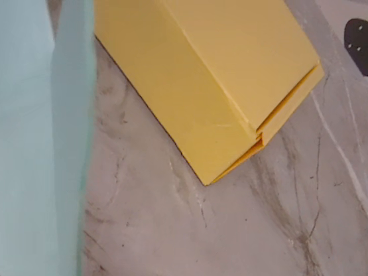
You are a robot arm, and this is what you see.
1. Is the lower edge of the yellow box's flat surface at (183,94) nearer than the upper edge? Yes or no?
no
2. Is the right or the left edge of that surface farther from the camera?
the left edge
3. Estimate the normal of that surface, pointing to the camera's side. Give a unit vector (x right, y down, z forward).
(-0.42, 0.33, -0.85)
